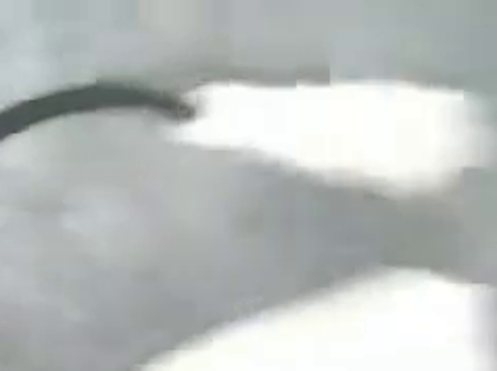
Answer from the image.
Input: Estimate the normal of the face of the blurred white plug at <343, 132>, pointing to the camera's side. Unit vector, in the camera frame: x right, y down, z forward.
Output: [0.36, 0.15, -0.92]
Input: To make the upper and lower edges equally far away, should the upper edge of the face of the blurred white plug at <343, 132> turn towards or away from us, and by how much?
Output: turn it 7 deg away from us
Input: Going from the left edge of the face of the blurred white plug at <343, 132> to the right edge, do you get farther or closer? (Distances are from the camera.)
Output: farther
